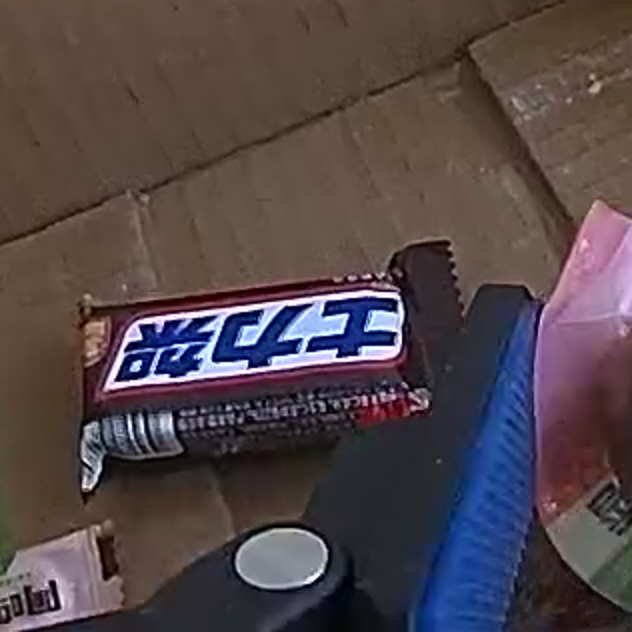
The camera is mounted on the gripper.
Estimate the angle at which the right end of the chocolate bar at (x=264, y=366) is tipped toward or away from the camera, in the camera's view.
Toward by 4 deg
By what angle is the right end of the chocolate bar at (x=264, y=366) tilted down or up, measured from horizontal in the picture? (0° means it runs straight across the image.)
Up by 10 deg
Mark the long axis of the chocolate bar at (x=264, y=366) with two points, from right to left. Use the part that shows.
(x=471, y=328) and (x=57, y=399)
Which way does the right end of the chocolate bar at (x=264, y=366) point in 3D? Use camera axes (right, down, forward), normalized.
(0.98, -0.19, -0.02)
